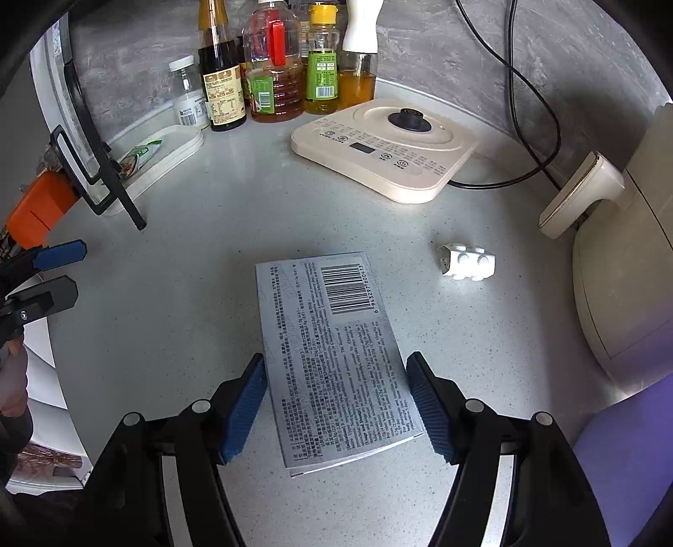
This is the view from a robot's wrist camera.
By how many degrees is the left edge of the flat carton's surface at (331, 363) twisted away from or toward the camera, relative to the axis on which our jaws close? toward the camera by 5 degrees
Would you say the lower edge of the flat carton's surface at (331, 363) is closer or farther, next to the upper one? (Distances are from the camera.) closer
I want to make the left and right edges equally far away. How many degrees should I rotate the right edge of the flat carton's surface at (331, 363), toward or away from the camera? turn it toward the camera by 4 degrees
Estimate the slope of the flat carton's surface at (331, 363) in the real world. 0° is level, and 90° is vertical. 4 degrees
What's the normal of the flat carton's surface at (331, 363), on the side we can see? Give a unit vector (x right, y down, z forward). [0.09, -0.56, -0.82]
